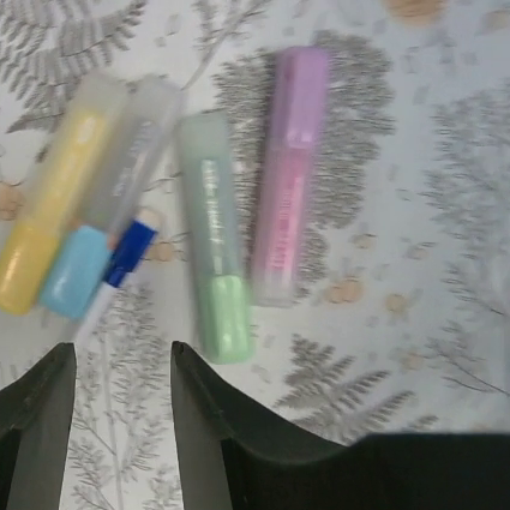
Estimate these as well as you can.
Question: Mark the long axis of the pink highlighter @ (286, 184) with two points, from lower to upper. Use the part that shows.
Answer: (269, 306) and (305, 47)

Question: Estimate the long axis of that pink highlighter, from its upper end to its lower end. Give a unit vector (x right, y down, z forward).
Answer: x=-0.12, y=0.99, z=0.11

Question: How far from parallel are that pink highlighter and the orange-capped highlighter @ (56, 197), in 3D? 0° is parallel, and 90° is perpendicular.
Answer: 22°

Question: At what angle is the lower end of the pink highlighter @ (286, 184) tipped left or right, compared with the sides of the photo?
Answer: Left by 8°

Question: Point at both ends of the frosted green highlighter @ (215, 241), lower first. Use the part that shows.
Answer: (231, 363) and (198, 114)

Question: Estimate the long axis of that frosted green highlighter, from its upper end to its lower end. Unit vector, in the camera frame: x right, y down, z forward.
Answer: x=0.13, y=0.99, z=0.06

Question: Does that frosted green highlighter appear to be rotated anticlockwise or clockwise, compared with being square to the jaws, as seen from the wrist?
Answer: Anticlockwise

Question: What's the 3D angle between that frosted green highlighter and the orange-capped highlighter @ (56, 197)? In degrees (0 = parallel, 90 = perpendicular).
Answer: 34°

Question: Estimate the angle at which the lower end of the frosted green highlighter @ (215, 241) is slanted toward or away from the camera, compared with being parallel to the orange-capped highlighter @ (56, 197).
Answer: Away from the camera by 4°

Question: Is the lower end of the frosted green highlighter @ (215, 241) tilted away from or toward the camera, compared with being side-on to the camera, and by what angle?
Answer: Away from the camera by 1°

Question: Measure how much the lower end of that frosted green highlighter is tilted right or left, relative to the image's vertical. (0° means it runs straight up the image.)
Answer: Right by 7°

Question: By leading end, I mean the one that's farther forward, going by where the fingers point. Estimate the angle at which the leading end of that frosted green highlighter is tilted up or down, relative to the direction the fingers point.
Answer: Up by 46°

